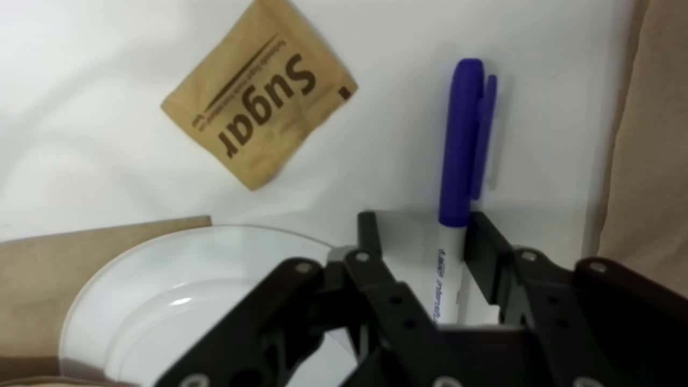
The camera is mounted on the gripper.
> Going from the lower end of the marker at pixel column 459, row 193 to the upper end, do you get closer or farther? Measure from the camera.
closer
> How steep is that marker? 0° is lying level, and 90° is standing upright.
2°
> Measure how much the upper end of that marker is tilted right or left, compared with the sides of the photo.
right by 8°
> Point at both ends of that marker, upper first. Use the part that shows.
column 478, row 58 and column 439, row 324
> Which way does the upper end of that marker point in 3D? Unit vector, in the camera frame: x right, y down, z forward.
(0.03, -0.93, -0.37)
